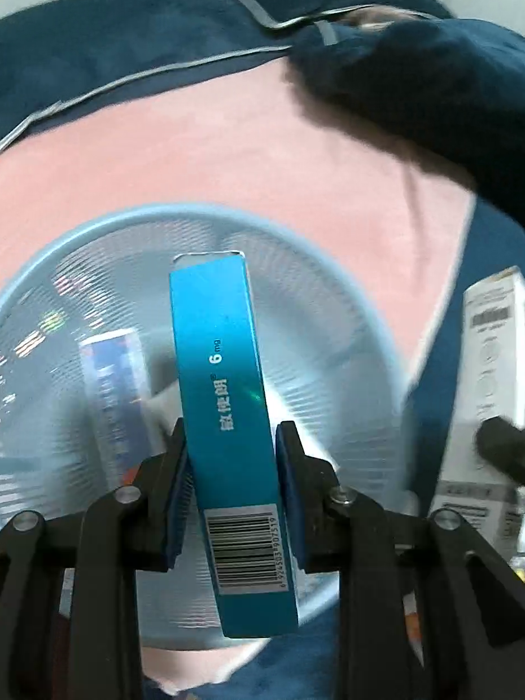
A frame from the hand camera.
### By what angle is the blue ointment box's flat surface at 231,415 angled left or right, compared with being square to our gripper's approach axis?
8 degrees left

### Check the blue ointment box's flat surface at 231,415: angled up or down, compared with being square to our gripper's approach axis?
Up

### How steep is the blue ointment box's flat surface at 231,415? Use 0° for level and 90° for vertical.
20 degrees

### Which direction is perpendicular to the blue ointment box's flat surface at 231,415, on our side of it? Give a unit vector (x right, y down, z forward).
[-0.06, -0.12, -0.99]

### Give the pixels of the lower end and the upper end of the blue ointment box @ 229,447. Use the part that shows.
261,637 and 203,252

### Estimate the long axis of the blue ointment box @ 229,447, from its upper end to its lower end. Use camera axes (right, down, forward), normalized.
[0.15, 0.98, -0.12]

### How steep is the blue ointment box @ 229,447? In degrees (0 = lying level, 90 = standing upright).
12 degrees

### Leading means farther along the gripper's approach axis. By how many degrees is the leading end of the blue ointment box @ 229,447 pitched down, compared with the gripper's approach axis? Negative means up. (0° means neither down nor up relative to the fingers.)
-66

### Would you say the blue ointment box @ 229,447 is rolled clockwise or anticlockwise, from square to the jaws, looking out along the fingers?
Anticlockwise

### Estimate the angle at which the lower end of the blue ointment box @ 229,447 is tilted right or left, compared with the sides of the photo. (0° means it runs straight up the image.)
8 degrees right

